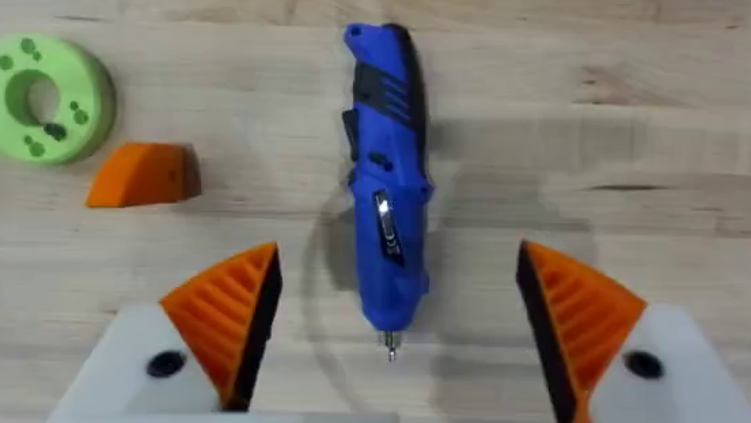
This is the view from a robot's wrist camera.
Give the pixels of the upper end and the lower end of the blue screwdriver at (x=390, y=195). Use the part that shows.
(x=388, y=22) and (x=392, y=361)
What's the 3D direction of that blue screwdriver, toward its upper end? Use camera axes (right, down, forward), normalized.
[-0.01, -1.00, -0.01]
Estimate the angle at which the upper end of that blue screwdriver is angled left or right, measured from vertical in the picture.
Left by 1 deg
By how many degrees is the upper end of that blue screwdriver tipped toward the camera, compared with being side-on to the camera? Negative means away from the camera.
-1
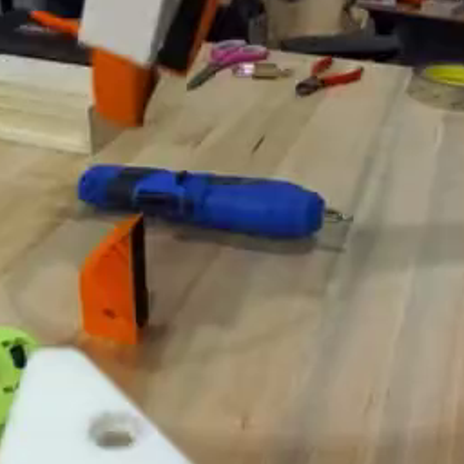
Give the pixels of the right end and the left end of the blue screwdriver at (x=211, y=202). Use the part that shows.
(x=344, y=221) and (x=79, y=183)
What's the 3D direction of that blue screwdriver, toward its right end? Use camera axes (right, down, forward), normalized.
[0.96, 0.15, -0.23]
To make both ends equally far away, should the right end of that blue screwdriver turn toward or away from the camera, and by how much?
Turn it away from the camera by 16 deg
